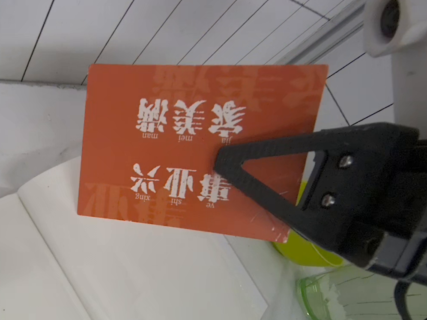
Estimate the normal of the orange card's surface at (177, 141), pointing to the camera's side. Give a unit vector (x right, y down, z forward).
x=0.18, y=0.03, z=-0.98
